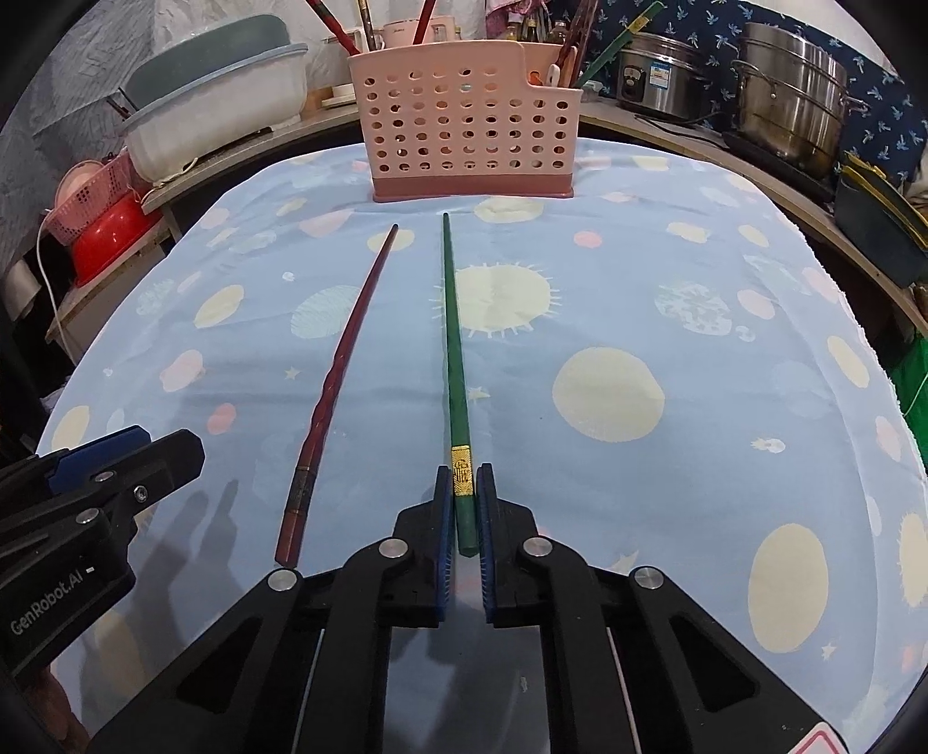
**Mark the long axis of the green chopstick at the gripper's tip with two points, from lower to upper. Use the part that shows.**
(x=469, y=557) and (x=445, y=213)

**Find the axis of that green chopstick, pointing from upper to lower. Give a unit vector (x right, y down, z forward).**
[0.07, 0.74, -0.66]

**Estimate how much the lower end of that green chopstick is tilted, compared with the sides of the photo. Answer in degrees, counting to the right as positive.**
4

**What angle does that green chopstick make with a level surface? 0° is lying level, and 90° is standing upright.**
3°.

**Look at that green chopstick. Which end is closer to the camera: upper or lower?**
The lower end.

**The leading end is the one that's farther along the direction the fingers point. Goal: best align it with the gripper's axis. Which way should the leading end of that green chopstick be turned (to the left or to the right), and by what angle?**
Turn it to the right by 5°.

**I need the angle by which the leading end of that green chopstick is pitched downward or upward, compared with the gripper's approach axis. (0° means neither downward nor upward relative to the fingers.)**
Upward by 36°.

